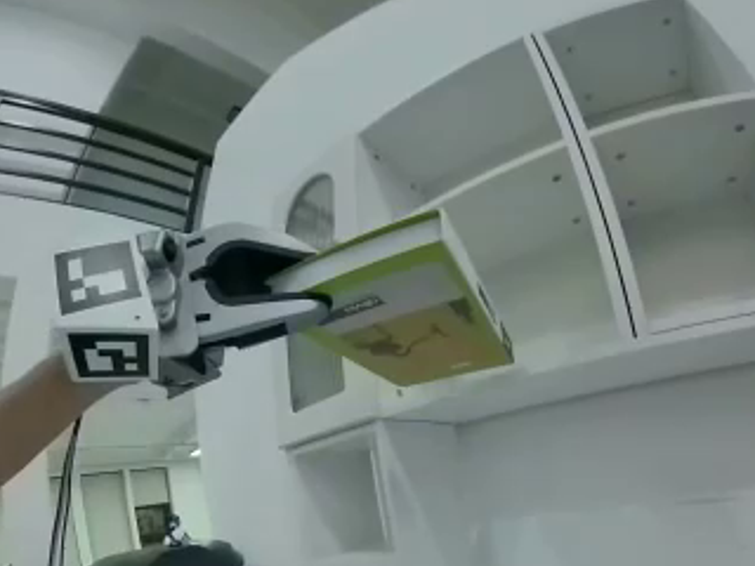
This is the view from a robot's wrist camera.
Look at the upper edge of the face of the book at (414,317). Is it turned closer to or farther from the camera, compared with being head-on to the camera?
closer
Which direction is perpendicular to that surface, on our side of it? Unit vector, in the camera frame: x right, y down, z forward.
(0.02, 0.78, -0.62)
